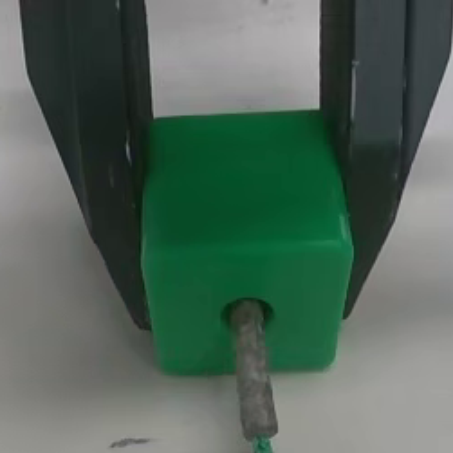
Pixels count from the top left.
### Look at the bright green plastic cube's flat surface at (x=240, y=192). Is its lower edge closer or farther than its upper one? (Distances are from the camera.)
closer

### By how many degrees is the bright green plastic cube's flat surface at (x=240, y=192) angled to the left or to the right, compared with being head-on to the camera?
to the right by 1 degree

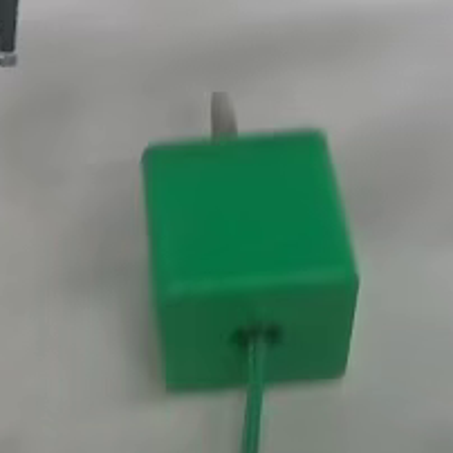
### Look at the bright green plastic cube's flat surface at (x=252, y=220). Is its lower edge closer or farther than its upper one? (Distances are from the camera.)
closer

